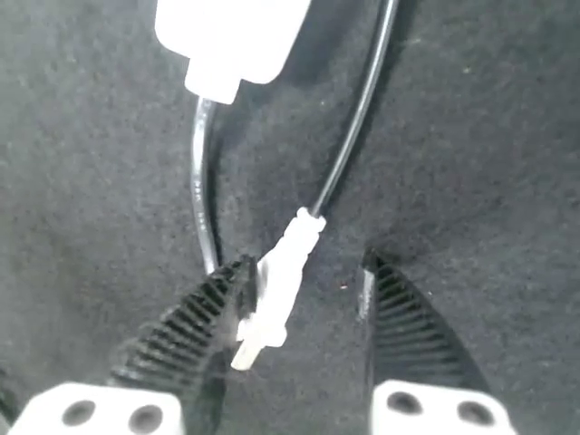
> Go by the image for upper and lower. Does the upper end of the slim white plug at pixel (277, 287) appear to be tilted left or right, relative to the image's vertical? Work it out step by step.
Ends: upper (309, 209); lower (242, 372)
Result: right
